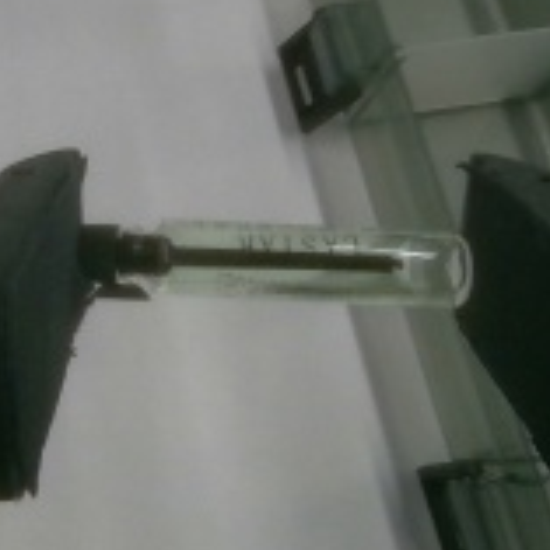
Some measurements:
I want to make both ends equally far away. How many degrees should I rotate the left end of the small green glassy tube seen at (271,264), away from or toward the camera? Turn it 1 degree away from the camera
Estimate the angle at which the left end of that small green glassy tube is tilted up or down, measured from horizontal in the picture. 2 degrees up
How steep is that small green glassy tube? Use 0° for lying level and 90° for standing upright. 12 degrees
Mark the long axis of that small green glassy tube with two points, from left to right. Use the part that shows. (81,255) and (471,272)
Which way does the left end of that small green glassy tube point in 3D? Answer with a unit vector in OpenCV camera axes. (-1.00, -0.04, -0.02)
